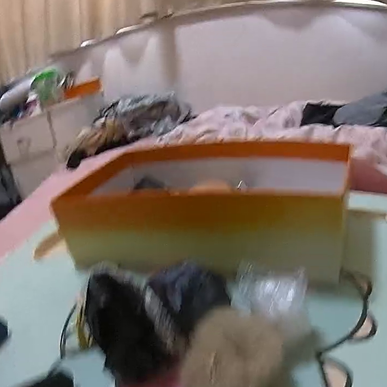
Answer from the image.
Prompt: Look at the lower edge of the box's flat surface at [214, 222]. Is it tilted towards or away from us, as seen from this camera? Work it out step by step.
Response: Normal (right, down, forward): (-0.43, 0.43, -0.80)
Result: Away

